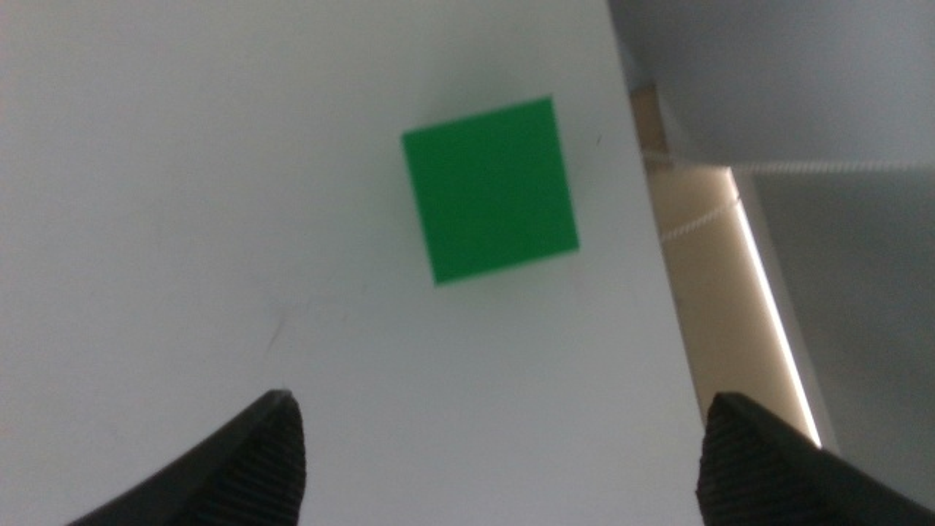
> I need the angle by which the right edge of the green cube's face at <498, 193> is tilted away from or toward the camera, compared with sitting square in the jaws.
1 degree away from the camera
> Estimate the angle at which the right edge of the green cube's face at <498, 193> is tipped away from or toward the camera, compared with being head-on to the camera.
4 degrees away from the camera
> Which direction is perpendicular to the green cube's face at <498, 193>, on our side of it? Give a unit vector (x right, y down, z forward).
[0.02, 0.15, -0.99]
